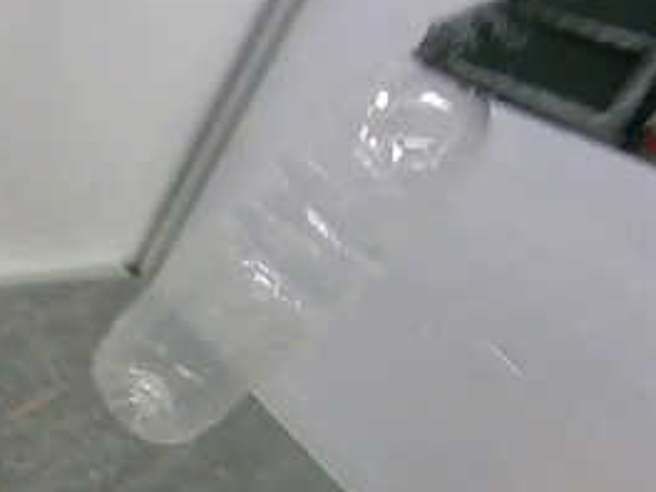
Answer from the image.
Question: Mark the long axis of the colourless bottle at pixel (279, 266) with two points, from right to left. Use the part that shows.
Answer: (465, 83) and (120, 421)

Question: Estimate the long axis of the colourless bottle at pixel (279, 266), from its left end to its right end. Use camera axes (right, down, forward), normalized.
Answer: x=0.70, y=-0.68, z=-0.21

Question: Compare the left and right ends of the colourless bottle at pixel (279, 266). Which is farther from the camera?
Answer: The left end.

